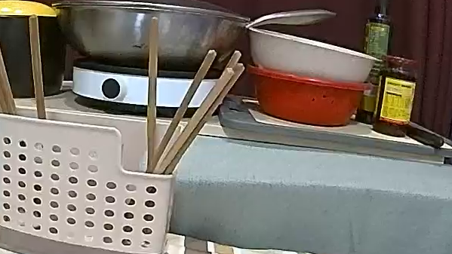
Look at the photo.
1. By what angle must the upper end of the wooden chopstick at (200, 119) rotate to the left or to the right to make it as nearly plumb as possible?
Turn it 27° left.
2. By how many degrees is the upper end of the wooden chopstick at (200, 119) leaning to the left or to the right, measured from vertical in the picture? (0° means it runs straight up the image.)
36° right.
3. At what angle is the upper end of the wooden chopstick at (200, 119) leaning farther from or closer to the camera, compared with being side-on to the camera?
34° closer.
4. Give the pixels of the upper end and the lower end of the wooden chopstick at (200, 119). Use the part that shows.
(239, 63) and (160, 174)
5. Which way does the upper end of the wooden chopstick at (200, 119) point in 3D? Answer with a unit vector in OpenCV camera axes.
(0.52, -0.67, -0.53)
